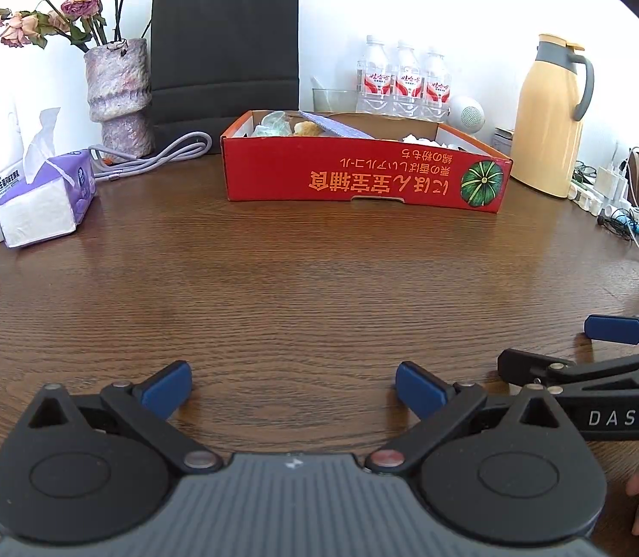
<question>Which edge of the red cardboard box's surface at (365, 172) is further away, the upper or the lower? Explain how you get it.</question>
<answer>Normal (right, down, forward): [0.06, 0.64, -0.77]
Result: The lower edge</answer>
